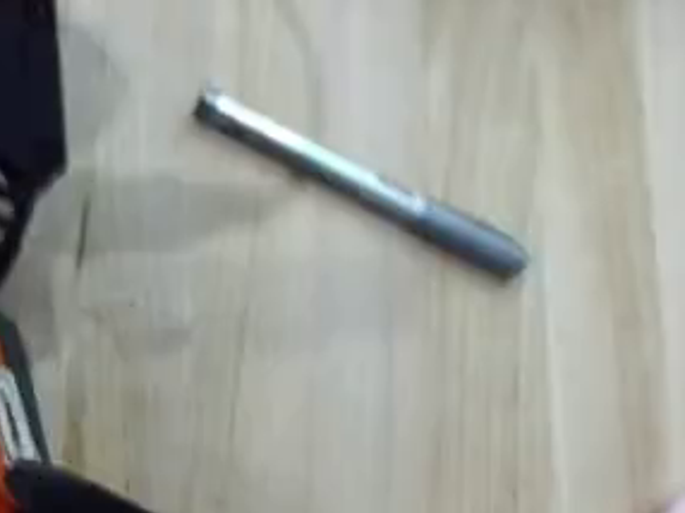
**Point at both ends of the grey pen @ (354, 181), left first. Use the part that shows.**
(198, 103) and (525, 266)

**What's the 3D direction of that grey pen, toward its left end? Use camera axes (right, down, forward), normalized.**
(-0.86, -0.49, -0.11)

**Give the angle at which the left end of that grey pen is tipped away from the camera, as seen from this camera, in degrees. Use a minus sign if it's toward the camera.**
-5

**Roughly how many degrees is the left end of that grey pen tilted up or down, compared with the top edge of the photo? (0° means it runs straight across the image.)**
up by 26 degrees

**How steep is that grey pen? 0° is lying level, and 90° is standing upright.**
1 degree

